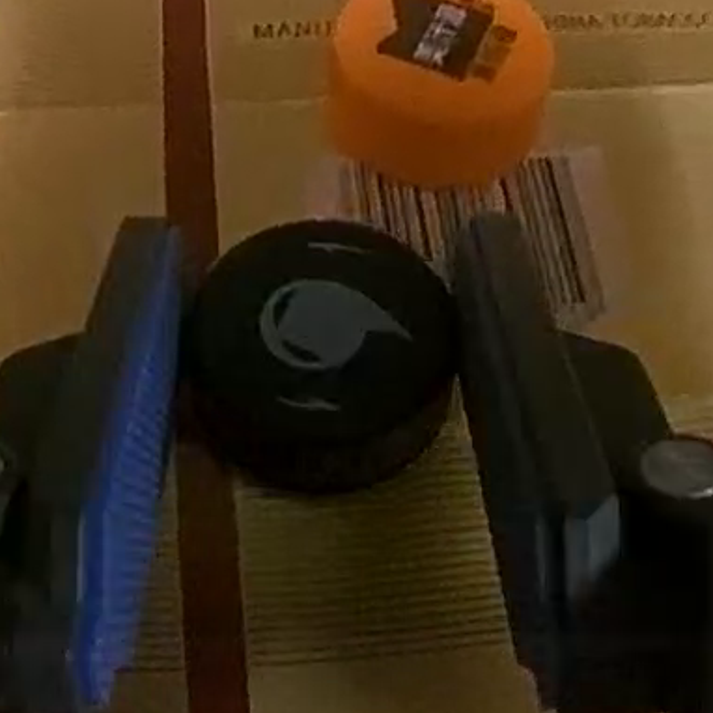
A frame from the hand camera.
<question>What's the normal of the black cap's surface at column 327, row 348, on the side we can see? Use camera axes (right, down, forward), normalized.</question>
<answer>x=0.05, y=-0.34, z=-0.94</answer>
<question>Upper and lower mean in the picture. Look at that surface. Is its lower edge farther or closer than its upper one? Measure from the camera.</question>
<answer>closer</answer>
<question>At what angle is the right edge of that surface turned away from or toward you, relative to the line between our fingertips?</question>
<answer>1° away</answer>
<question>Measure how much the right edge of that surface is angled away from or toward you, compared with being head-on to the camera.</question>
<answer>2° away</answer>
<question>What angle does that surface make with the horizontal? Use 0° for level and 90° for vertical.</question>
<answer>6°</answer>
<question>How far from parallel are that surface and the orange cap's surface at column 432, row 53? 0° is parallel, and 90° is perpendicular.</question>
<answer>6°</answer>
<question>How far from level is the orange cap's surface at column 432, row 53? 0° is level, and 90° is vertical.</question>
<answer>2°</answer>
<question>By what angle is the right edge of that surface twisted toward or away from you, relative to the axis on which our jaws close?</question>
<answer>4° away</answer>
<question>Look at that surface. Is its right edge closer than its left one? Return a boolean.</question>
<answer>false</answer>
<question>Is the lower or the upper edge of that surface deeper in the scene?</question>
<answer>upper</answer>
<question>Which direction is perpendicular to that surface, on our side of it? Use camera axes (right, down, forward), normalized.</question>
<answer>x=0.11, y=-0.42, z=-0.90</answer>
